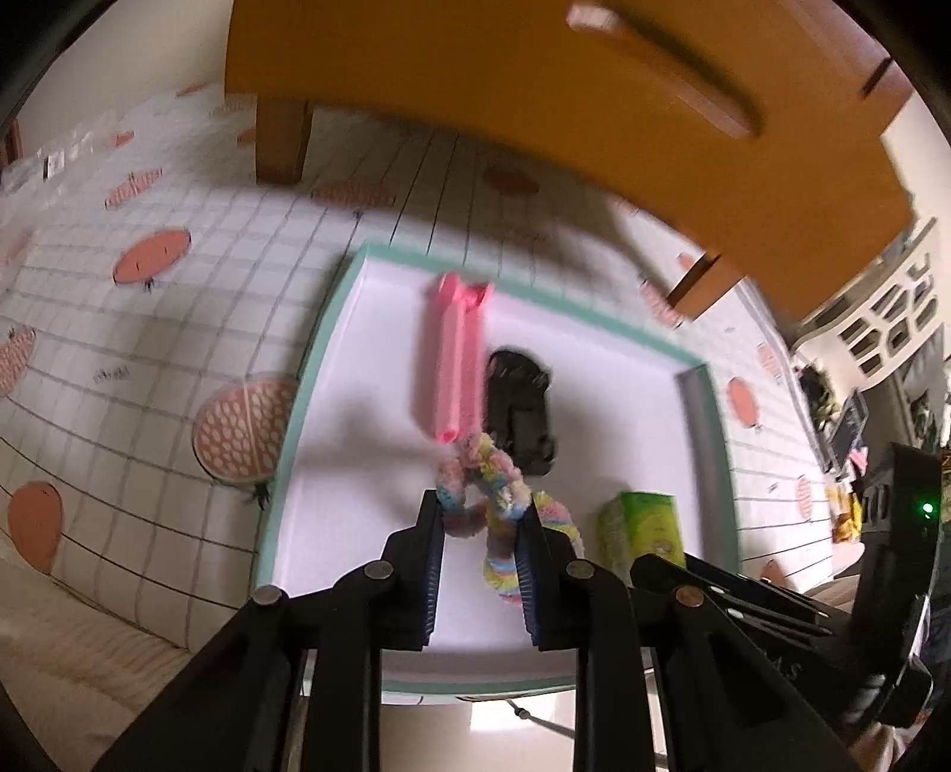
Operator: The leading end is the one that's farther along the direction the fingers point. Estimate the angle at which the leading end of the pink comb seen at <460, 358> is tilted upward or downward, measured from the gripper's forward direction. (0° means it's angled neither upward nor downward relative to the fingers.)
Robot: 49° up
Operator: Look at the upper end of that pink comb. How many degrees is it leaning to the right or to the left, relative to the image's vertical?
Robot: 1° right
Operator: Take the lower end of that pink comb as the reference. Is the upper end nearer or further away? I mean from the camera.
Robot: Further away
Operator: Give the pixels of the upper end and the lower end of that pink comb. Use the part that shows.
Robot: <461, 273> and <459, 443>
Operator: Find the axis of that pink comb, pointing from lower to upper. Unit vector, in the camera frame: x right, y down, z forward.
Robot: (-0.01, -0.87, 0.49)
